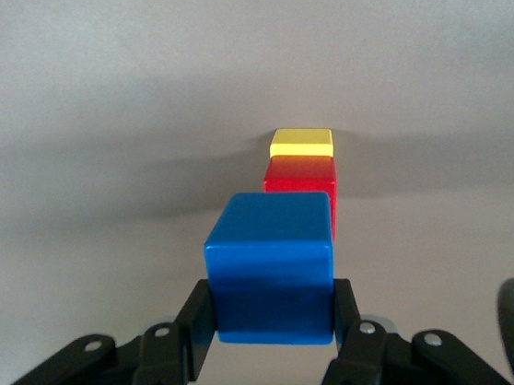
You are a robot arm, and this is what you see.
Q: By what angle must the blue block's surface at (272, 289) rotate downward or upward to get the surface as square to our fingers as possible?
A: turn it 8° upward
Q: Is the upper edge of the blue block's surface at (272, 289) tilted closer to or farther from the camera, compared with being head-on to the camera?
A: closer to the camera
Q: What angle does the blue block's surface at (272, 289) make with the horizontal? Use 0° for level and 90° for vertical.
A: 6°
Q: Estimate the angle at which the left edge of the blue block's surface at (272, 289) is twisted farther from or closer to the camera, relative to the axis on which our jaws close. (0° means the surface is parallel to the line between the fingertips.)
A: 5° farther from the camera
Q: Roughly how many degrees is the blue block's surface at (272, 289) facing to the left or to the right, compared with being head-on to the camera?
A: 9° to the left
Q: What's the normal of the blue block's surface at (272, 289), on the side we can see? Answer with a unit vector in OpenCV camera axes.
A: [-0.17, 0.32, -0.93]
